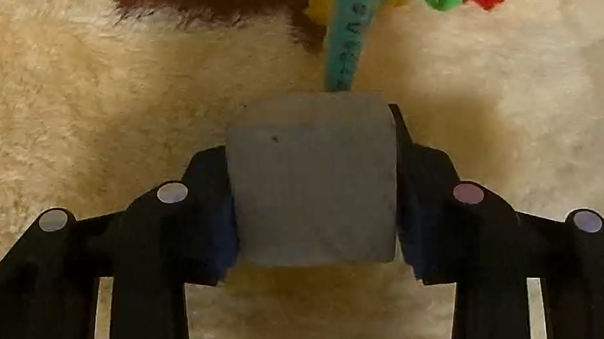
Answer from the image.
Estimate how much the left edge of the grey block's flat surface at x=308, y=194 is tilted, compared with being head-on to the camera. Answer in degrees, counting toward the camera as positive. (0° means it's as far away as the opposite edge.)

-5

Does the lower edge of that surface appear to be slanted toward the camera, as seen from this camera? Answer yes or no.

no

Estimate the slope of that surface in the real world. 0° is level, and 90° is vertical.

18 deg

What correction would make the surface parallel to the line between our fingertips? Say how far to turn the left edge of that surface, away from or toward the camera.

turn it 3 deg toward the camera

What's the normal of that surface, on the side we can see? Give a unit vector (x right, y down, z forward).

(-0.09, 0.17, -0.98)

